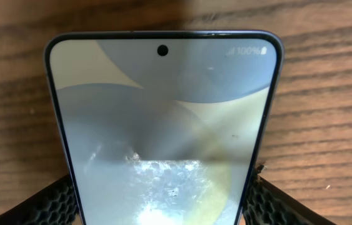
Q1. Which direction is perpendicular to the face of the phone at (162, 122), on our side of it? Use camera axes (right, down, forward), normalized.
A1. (0.09, 0.43, -0.90)

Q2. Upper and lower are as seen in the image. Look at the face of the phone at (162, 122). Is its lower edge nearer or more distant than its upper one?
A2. More distant.

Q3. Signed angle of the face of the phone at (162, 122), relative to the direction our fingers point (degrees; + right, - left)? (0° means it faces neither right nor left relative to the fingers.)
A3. -1

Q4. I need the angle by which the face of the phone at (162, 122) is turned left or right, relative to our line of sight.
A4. Right by 2°.

